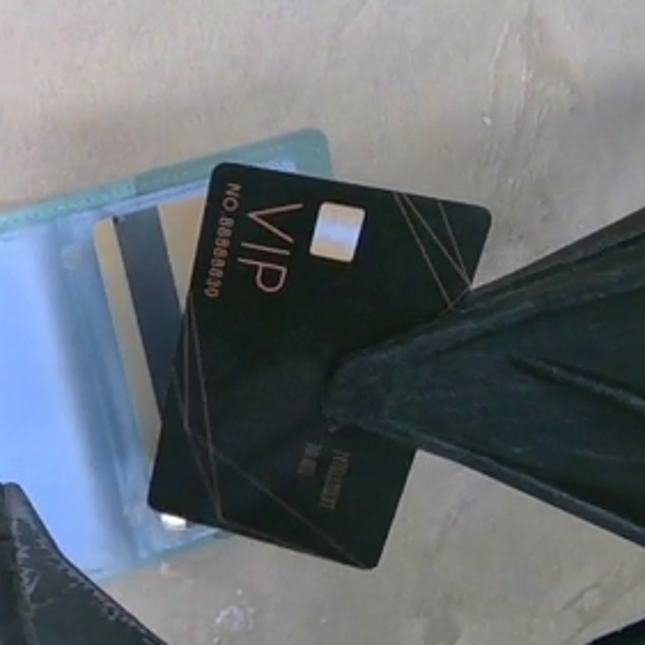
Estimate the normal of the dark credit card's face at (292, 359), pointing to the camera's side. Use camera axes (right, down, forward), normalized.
[-0.03, 0.18, -0.98]
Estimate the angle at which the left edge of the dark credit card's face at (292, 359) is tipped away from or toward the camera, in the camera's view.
away from the camera by 4°
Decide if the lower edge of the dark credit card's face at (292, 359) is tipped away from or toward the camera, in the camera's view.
away from the camera
